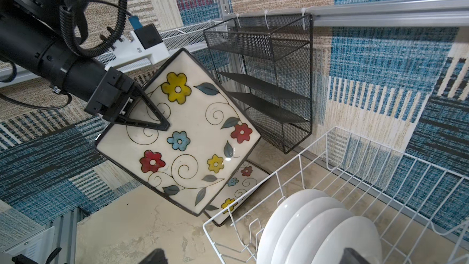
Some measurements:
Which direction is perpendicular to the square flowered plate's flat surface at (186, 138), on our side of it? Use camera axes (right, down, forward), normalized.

[0.34, 0.08, -0.94]

